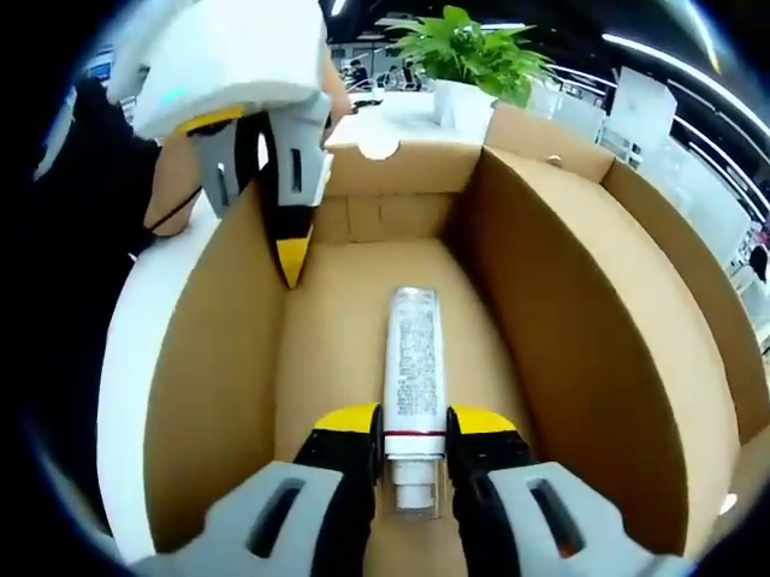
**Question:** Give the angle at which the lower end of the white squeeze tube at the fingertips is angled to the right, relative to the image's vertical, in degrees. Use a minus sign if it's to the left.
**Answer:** 0

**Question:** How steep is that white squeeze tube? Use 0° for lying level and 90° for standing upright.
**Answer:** 1°

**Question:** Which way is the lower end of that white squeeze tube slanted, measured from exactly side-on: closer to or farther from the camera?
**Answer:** closer

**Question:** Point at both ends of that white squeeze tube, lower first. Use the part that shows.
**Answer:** (x=415, y=516) and (x=413, y=287)

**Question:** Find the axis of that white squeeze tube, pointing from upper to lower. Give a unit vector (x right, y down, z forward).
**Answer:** (-0.06, 0.77, -0.64)

